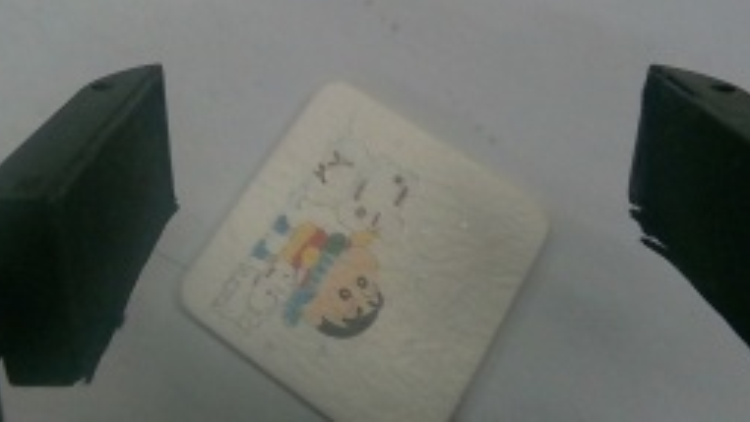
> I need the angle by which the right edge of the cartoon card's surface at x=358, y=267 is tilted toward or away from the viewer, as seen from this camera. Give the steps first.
Normal (right, down, forward): (0.06, -0.10, -0.99)
Result: Away from the viewer by 2°.
